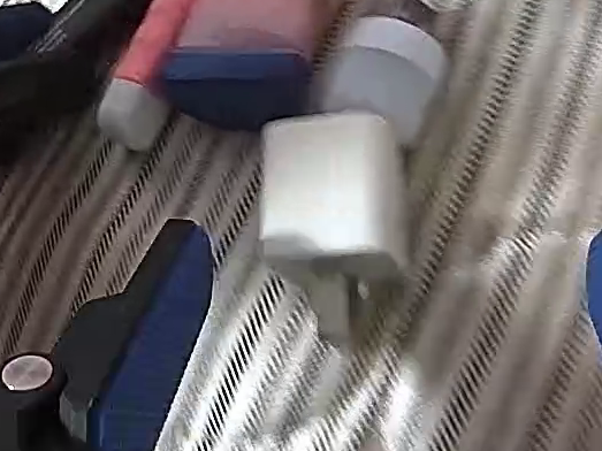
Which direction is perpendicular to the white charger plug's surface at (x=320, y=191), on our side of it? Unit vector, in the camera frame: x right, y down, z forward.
x=-0.37, y=-0.28, z=-0.89

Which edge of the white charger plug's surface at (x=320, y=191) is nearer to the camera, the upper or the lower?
lower

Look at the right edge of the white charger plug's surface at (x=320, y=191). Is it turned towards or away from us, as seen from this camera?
towards

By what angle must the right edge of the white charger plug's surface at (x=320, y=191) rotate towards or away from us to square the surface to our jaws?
turn it away from us by 14°

